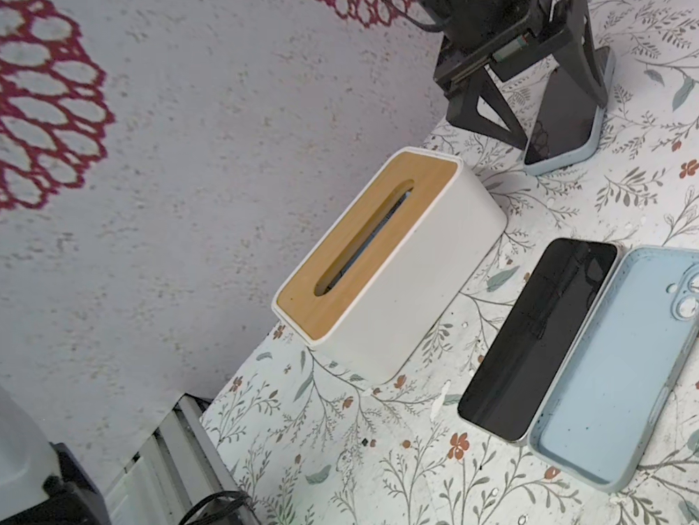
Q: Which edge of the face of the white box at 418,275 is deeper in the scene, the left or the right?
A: Right.
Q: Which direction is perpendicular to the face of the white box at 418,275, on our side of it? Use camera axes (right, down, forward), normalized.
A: (0.32, 0.19, -0.93)
